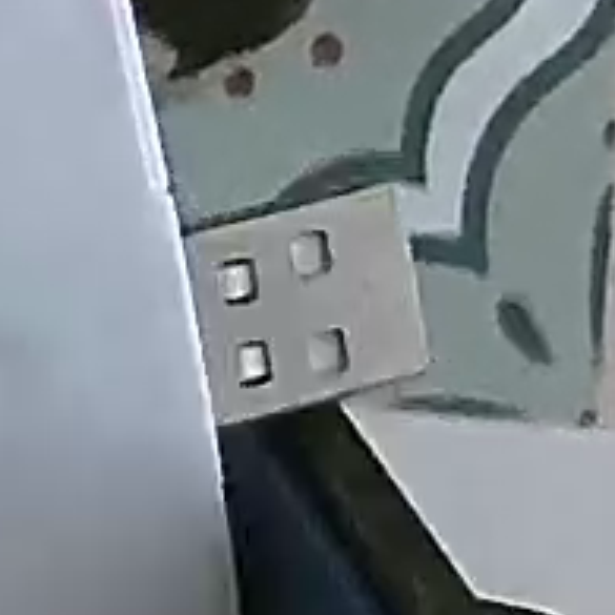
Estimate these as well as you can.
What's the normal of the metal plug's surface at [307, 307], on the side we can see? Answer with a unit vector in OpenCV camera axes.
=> (0.46, 0.01, -0.89)
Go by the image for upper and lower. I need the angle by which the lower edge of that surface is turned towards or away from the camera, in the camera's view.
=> 0 degrees.
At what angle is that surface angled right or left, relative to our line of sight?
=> 27 degrees right.
